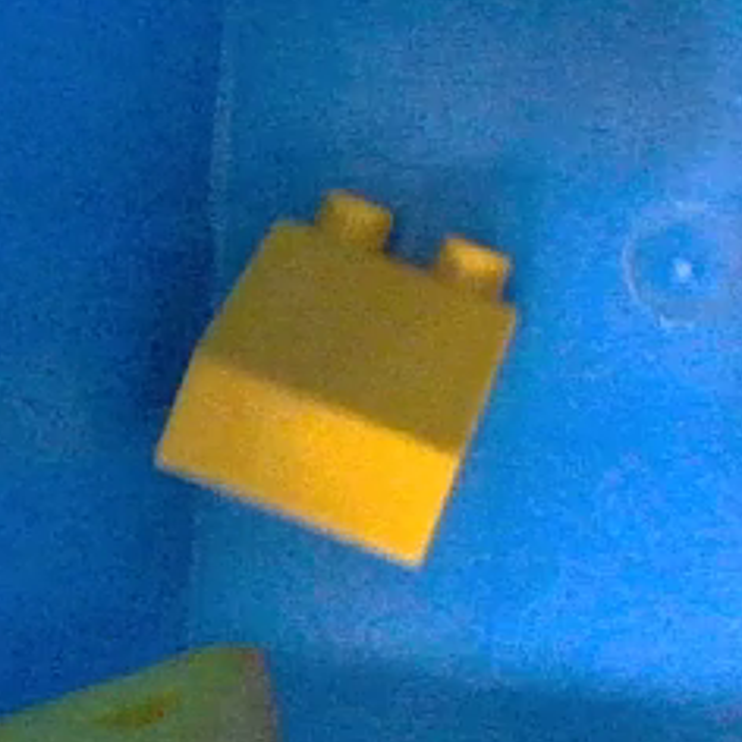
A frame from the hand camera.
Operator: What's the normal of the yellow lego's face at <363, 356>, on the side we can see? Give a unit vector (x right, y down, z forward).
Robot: x=0.19, y=-0.58, z=-0.79
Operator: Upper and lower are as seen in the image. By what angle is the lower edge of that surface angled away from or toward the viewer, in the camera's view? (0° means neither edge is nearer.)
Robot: 37 degrees toward
